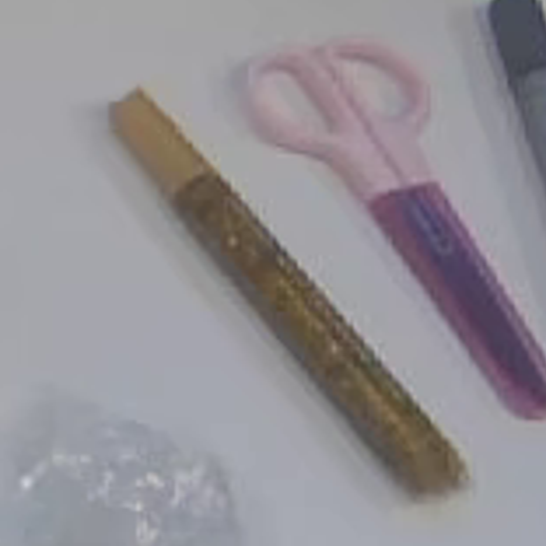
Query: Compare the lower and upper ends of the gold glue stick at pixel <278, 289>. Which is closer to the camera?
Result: lower
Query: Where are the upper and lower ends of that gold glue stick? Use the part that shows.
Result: <120, 101> and <449, 493>
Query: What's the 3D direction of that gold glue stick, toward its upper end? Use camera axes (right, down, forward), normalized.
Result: x=-0.57, y=-0.75, z=0.32
